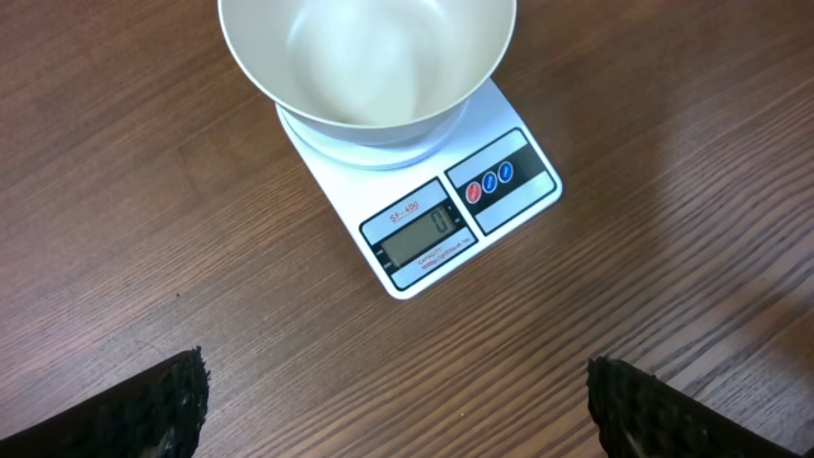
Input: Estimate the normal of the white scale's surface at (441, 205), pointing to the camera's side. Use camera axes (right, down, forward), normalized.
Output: [0.09, -0.10, -0.99]
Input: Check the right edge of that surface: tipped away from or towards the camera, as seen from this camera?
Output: Away from the camera.
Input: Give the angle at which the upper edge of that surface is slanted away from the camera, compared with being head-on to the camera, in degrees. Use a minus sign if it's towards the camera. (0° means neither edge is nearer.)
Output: 9
